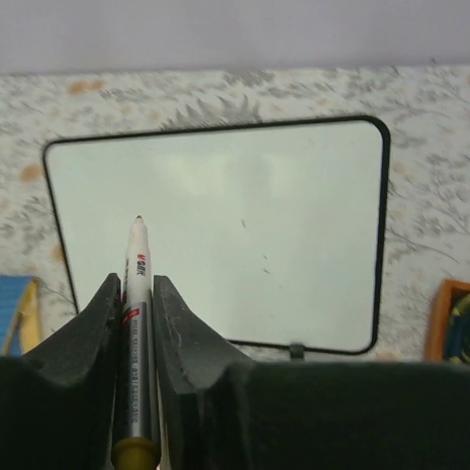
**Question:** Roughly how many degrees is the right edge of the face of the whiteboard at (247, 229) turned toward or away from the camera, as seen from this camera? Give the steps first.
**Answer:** Normal (right, down, forward): [-0.17, 0.39, -0.90]
Result: 9° toward

